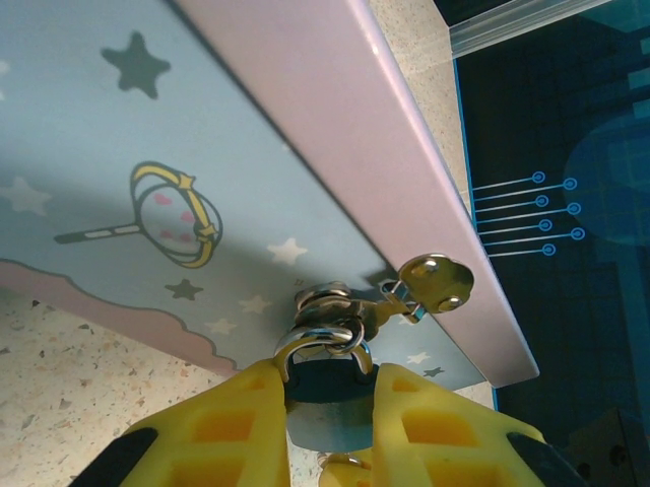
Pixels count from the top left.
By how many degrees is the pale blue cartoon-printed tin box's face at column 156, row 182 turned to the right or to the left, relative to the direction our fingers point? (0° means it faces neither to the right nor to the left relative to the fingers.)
right by 4°
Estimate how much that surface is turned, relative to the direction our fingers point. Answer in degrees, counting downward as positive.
18
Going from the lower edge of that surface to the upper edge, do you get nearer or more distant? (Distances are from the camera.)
nearer
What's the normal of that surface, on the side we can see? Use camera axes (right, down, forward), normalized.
x=0.06, y=0.71, z=-0.70
